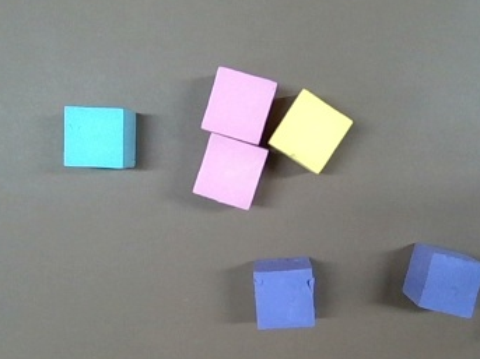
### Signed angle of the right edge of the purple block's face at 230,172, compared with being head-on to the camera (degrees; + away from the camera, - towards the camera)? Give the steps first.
Normal (right, down, forward): (-0.03, 0.04, -1.00)
Result: -3

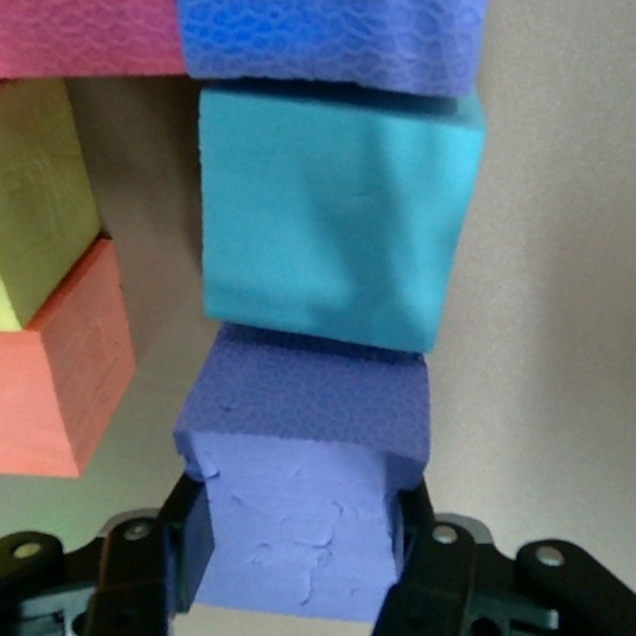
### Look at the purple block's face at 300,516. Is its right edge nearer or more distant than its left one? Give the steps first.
Normal (right, down, forward): (-0.10, 0.51, -0.85)
Result: nearer

